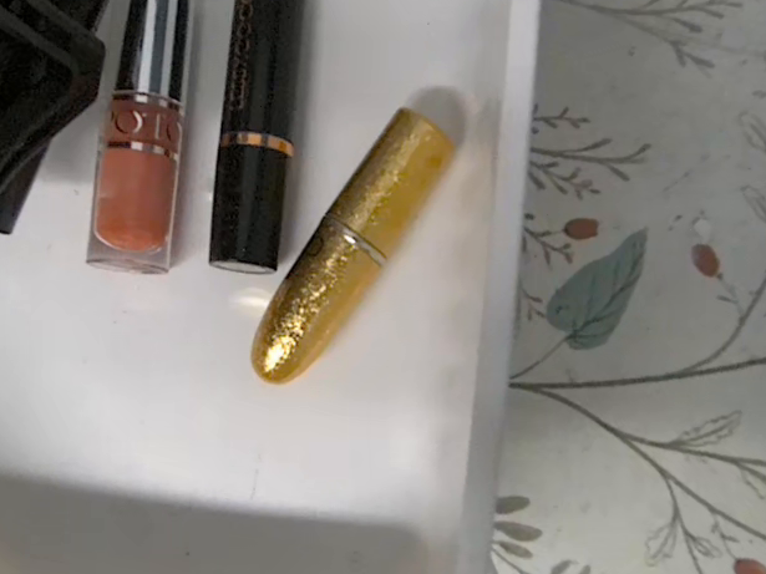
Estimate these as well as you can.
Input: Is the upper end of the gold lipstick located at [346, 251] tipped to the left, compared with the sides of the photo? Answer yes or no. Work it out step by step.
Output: Ends: upper [431, 122]; lower [263, 378]
Result: No.
